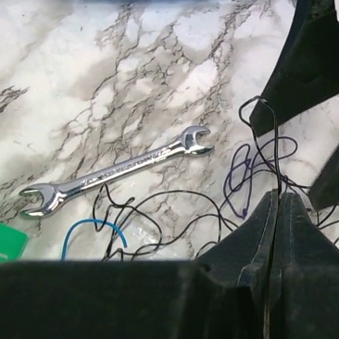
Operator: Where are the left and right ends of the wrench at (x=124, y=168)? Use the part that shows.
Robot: (x=19, y=210) and (x=210, y=134)
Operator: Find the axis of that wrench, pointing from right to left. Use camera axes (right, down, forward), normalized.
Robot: (-0.87, 0.39, -0.29)
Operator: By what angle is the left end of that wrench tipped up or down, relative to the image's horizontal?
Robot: down by 21°
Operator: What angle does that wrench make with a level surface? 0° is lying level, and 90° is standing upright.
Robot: 1°
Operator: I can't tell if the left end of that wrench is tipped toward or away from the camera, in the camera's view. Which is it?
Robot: toward the camera
